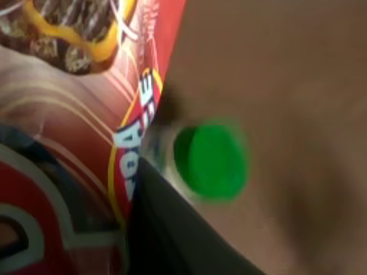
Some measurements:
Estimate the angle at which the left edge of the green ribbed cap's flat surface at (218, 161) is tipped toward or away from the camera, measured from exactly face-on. 46° toward the camera.
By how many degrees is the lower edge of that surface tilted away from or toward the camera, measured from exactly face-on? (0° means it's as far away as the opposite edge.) 6° toward the camera.
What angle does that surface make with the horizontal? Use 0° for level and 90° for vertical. 1°.
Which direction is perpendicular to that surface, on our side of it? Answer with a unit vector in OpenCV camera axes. (0.67, -0.10, -0.74)
